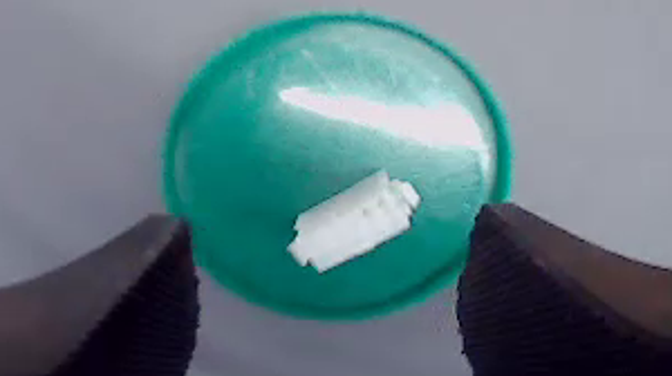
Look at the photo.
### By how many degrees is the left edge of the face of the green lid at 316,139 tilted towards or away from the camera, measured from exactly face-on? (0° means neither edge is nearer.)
away by 6 deg

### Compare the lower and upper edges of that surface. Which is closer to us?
upper

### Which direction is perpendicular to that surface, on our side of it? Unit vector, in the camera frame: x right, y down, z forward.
(-0.08, 0.22, -0.97)

